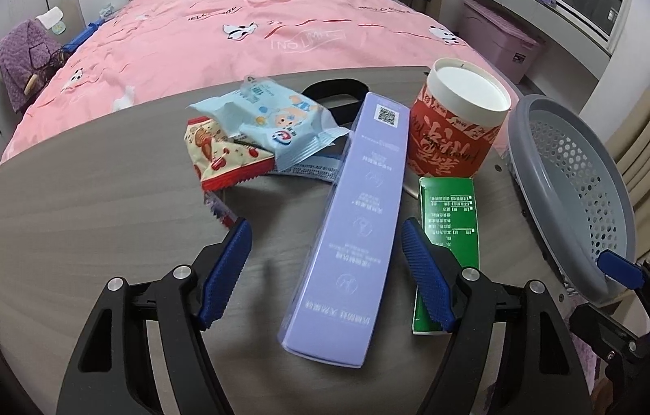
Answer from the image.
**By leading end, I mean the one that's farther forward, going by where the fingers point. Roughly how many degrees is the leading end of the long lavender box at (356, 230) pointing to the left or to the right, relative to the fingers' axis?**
right by 21°

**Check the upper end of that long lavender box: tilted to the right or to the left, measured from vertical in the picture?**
right

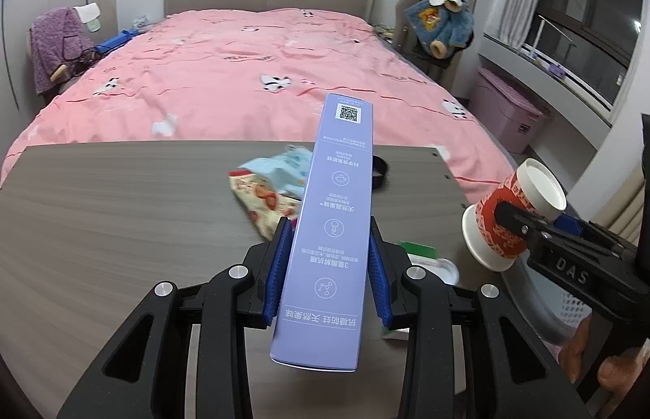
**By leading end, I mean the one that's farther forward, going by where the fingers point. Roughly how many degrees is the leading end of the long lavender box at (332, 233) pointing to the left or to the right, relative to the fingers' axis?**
right by 10°

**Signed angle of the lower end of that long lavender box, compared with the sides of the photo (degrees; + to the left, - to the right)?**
8

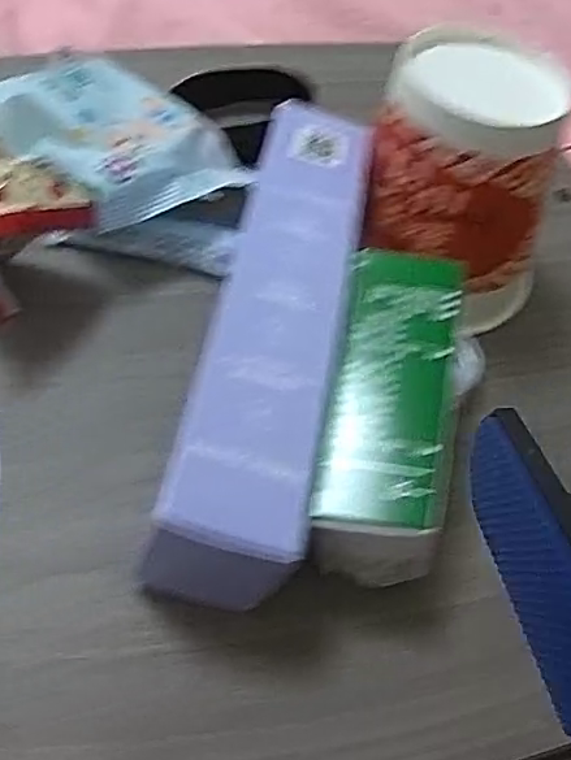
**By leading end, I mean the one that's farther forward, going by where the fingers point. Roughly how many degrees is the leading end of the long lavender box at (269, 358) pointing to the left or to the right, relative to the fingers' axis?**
right by 14°

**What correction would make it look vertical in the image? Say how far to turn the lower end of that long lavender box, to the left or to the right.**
turn it right by 13°

